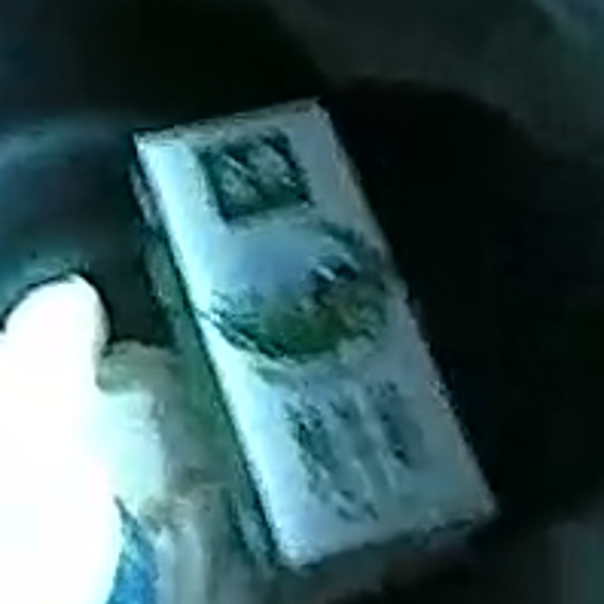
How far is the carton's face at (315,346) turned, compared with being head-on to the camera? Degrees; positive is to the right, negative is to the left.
7

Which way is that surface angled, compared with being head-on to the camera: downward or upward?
Up.

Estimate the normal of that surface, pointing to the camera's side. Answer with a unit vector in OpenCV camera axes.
[0.10, -0.49, -0.87]

